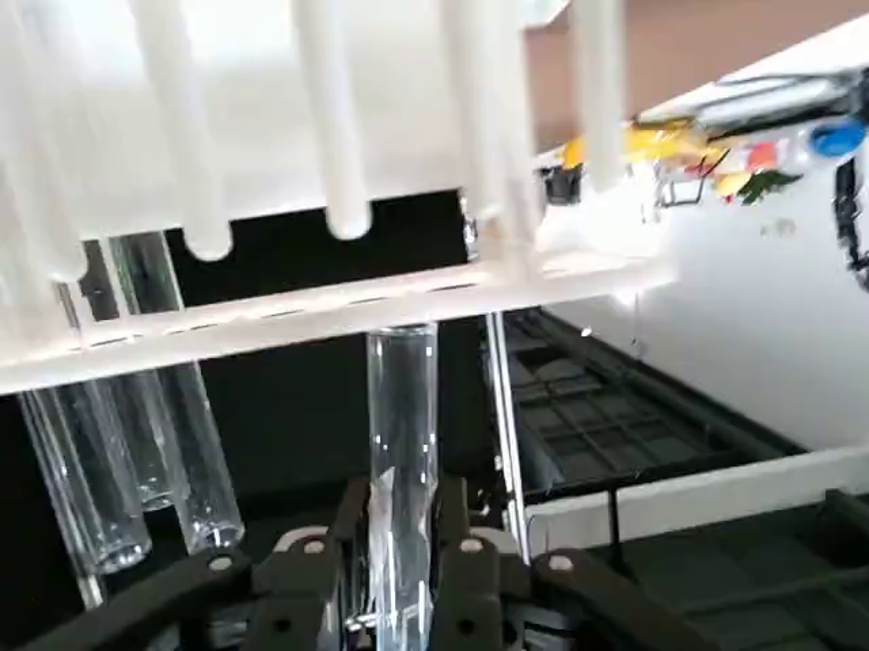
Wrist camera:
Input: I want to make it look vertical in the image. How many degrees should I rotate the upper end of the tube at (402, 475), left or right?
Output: Turn it left by 2 deg
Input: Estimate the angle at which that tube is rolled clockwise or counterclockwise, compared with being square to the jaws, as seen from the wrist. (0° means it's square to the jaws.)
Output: Clockwise by 2 deg
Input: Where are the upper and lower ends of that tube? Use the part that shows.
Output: (406, 322) and (397, 650)
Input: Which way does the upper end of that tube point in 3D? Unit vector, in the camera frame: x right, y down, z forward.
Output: x=0.03, y=-1.00, z=-0.02
